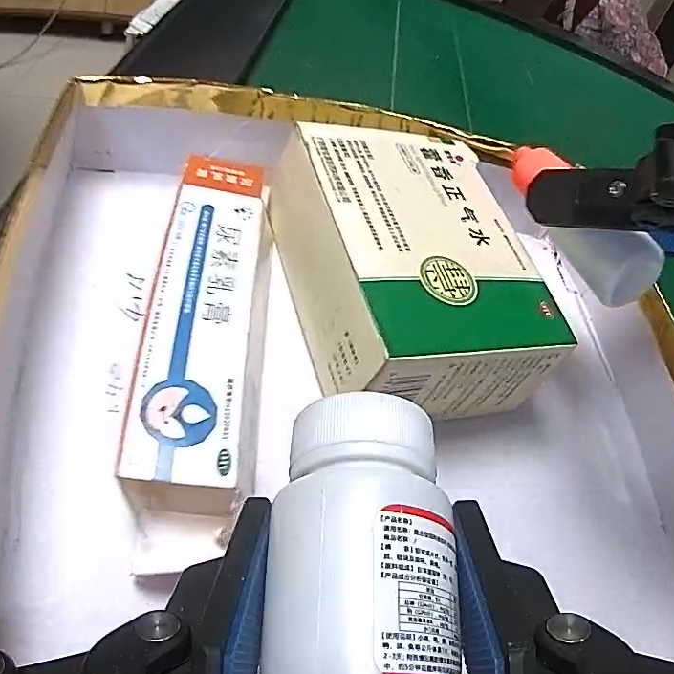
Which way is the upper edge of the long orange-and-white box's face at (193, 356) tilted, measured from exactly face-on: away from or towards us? away from us
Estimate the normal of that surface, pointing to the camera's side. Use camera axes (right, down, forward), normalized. x=0.24, y=-0.60, z=-0.76
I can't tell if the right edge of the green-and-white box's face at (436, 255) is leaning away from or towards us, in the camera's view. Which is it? away from us
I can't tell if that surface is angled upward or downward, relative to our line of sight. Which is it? upward
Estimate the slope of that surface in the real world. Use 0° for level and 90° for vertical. 3°
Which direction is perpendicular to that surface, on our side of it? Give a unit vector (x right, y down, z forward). x=0.29, y=-0.57, z=-0.77
